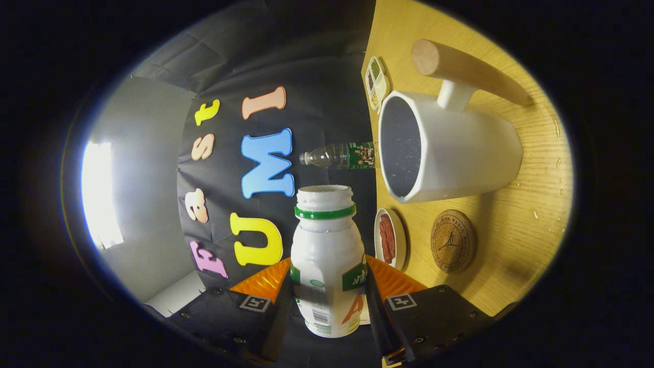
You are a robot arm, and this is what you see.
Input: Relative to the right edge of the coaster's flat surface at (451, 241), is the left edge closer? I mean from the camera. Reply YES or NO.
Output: NO
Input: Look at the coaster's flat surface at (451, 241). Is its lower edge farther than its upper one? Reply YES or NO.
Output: YES
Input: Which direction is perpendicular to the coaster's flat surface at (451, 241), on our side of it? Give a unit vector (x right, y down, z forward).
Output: [-1.00, 0.07, 0.06]
